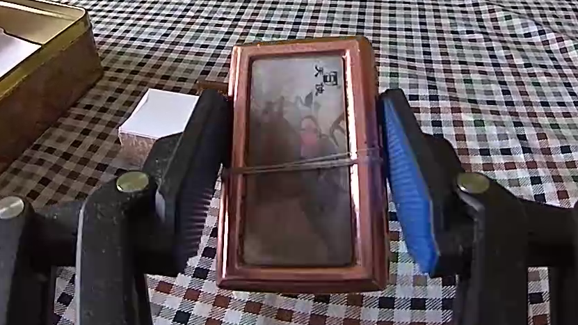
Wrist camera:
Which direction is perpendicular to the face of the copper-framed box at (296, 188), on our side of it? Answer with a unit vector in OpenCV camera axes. x=-0.16, y=-0.22, z=-0.96
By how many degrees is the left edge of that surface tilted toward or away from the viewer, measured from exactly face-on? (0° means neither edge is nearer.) Away by 9°
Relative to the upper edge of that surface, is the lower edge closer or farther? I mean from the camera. Closer
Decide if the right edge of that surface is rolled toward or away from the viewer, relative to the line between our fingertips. Toward
